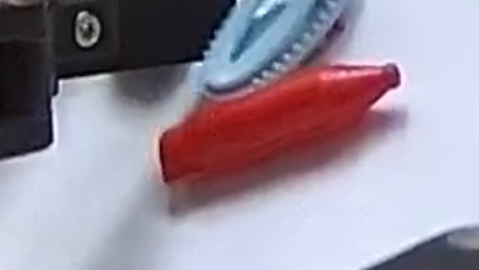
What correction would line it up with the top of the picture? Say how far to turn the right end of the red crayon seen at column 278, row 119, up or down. Turn it 19° down
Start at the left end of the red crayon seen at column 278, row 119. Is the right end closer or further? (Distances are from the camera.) Closer
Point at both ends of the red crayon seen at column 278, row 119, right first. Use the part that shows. column 401, row 78 and column 156, row 160
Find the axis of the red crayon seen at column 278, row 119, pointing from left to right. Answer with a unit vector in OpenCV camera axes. x=0.91, y=-0.31, z=-0.29
